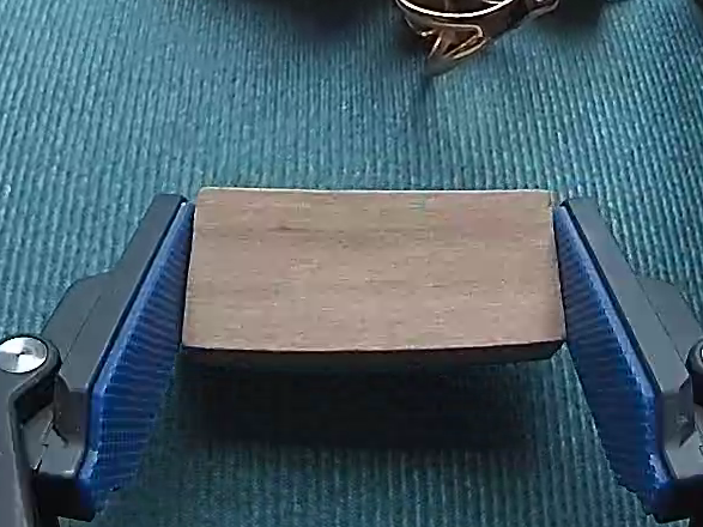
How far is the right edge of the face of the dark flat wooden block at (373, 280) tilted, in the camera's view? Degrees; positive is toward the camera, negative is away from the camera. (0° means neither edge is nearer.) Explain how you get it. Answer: Normal (right, down, forward): [0.04, -0.33, -0.94]
Result: -4
